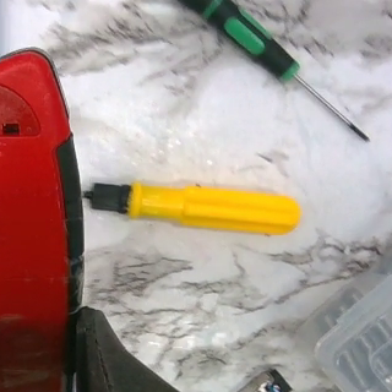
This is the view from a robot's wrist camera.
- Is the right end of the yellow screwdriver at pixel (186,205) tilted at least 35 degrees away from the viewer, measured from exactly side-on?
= nope
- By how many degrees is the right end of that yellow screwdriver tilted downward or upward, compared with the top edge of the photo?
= downward by 6 degrees
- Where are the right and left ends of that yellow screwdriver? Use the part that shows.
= (299,218) and (83,194)
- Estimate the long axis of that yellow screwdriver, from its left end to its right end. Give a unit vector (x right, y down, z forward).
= (0.96, 0.13, 0.24)
